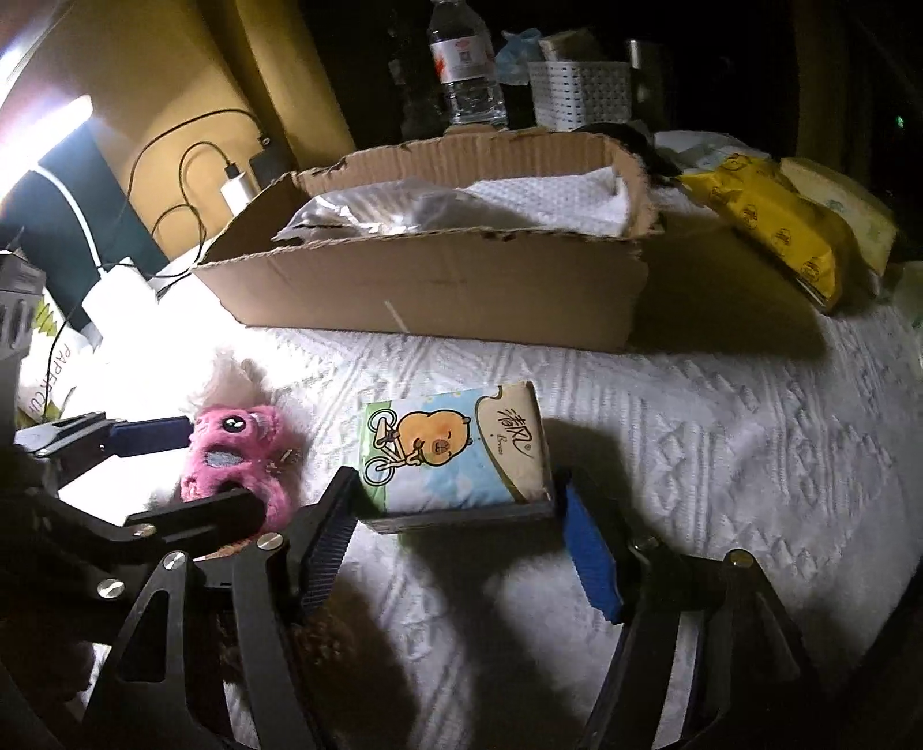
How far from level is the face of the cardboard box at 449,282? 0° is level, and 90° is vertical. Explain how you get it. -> Normal (right, down, forward): x=-0.23, y=0.87, z=-0.43
Up: x=-0.18, y=-0.60, z=-0.78
Result: 81°
